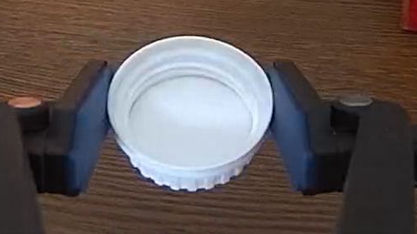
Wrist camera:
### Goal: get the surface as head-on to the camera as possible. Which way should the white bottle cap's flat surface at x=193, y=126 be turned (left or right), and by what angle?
turn it right by 2°

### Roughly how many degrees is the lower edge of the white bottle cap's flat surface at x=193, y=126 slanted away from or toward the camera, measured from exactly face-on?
toward by 25°

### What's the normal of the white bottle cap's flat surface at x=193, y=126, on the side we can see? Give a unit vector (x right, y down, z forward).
x=-0.01, y=-0.44, z=-0.90

